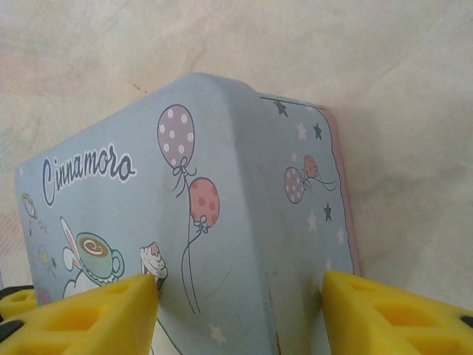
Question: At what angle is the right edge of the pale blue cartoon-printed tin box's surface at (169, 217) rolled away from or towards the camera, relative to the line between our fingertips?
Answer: Towards by 37°

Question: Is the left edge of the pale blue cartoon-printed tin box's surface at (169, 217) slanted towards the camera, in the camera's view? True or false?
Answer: False

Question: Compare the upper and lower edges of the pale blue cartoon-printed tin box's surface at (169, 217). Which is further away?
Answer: Lower

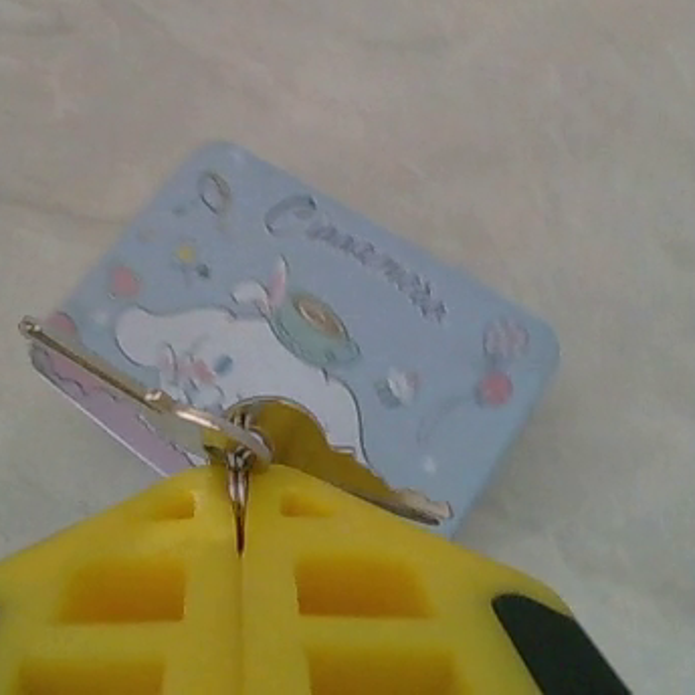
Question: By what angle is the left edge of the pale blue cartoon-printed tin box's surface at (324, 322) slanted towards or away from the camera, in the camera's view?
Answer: Away by 3°

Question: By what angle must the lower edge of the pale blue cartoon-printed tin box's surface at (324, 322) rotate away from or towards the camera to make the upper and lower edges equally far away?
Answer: Turn it away from the camera by 19°

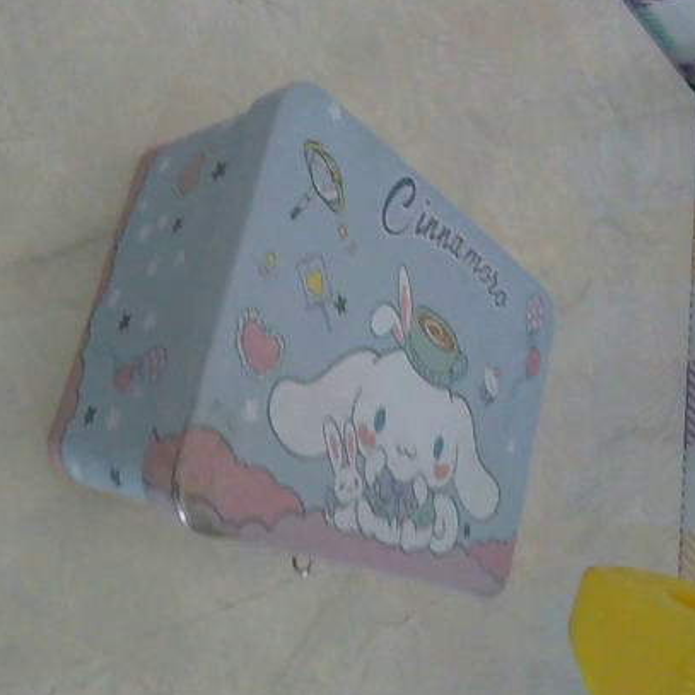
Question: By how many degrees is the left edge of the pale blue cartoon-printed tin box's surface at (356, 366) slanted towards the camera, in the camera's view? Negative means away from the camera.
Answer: 51

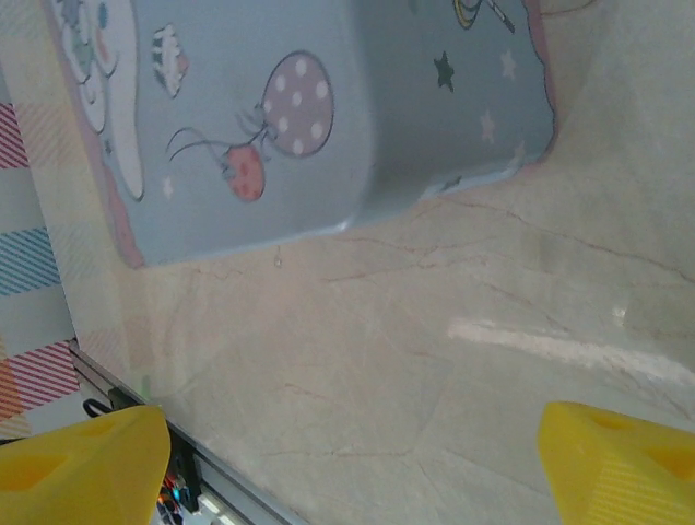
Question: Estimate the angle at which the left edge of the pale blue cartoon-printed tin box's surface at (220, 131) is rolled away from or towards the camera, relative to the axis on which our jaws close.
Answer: Away by 44°

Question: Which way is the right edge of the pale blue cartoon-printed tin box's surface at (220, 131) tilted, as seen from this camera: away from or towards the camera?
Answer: Towards

